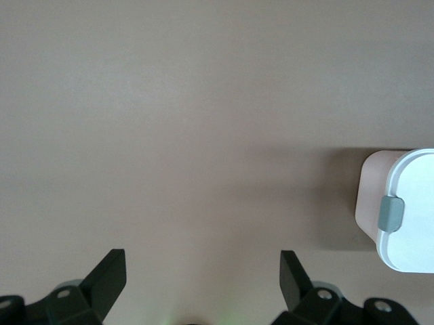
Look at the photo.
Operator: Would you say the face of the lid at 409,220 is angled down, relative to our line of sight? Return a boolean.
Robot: True
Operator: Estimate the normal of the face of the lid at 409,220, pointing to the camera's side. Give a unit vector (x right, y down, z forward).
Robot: x=0.05, y=0.19, z=-0.98
